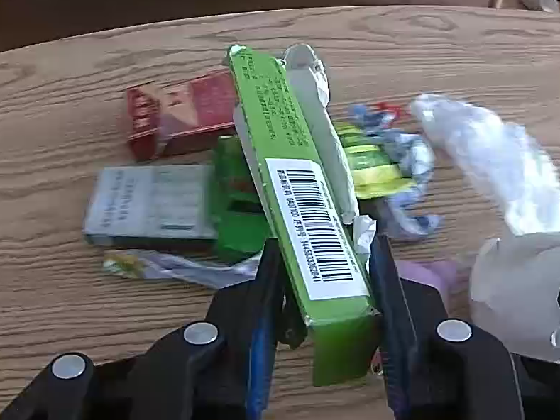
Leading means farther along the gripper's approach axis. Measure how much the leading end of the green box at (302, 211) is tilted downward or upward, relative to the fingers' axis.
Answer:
Upward by 33 degrees
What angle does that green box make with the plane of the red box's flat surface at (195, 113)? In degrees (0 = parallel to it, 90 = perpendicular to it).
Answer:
3 degrees
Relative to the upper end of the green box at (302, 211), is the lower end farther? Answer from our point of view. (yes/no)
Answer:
No
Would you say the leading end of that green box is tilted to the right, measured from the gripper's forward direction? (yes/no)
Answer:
No
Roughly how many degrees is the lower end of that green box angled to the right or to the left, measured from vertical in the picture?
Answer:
To the right by 18 degrees
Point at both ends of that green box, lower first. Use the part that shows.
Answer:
(359, 377) and (248, 42)
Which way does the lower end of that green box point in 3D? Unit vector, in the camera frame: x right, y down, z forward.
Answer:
(0.23, 0.81, -0.55)
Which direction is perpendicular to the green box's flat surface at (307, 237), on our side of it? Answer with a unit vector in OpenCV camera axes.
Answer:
(0.08, -0.59, -0.80)
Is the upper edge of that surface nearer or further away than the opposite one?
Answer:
Further away
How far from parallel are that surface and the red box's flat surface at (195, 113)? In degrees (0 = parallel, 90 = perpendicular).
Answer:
6 degrees
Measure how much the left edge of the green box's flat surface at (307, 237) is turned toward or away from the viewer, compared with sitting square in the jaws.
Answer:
Toward the viewer by 8 degrees
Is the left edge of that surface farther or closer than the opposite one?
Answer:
Closer
